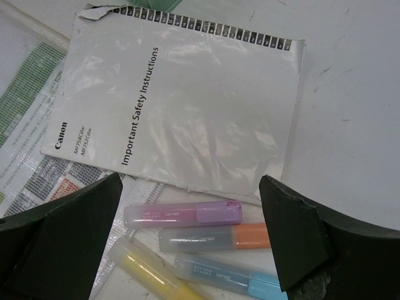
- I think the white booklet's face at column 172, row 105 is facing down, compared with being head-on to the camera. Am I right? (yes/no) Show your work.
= Normal (right, down, forward): [-0.03, -0.11, -0.99]
Result: no
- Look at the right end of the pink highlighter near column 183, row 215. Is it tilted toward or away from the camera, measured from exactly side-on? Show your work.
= Ends: right column 242, row 212; left column 123, row 217
Axis, left to right (right, down, forward): [0.99, -0.08, -0.13]
Result: toward
